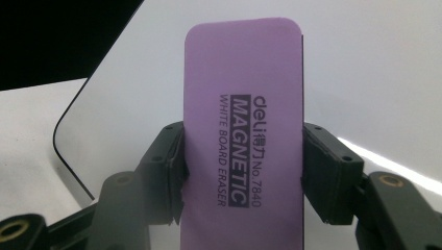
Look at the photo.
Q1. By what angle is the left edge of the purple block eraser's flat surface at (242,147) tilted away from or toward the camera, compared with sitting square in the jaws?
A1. away by 8 degrees

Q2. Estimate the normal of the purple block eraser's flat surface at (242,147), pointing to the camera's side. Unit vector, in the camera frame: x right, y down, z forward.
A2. (-0.13, 0.03, -0.99)

